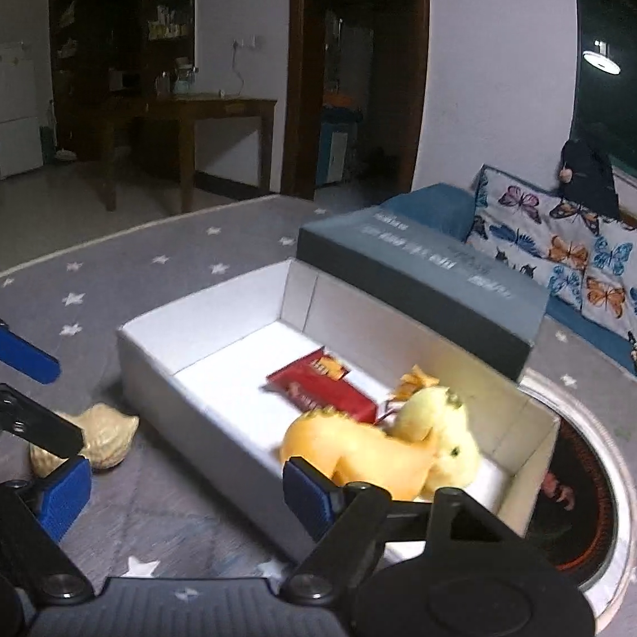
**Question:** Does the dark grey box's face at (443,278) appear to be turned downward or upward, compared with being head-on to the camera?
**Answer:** upward

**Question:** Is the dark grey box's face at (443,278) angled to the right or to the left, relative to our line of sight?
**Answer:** to the right

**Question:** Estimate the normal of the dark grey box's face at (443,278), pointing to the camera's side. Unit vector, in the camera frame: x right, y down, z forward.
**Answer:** x=0.18, y=-0.84, z=-0.51

